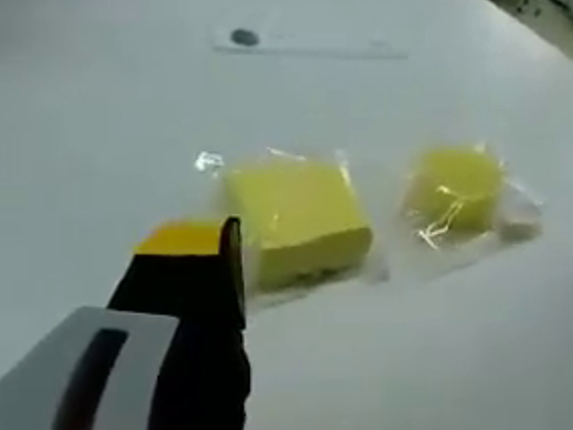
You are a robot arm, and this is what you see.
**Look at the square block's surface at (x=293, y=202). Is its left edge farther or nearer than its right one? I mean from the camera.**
nearer

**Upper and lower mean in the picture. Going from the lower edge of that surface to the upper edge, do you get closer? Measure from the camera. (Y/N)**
N

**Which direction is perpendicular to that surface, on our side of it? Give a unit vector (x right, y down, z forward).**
x=0.16, y=-0.63, z=-0.76

